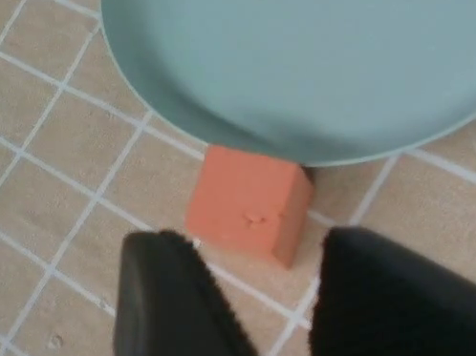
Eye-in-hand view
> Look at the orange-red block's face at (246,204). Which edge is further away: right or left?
The left edge
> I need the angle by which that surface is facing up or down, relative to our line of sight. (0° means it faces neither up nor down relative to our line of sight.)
15° up
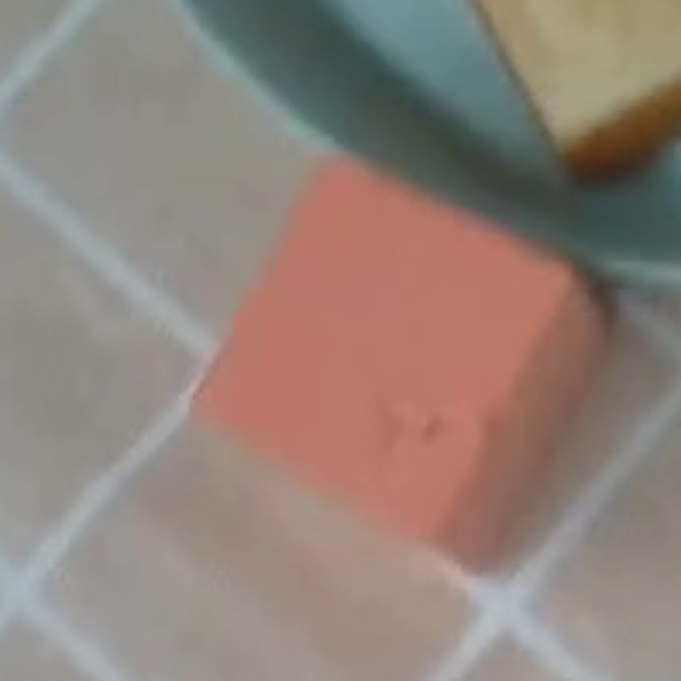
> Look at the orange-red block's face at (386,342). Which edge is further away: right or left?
The left edge
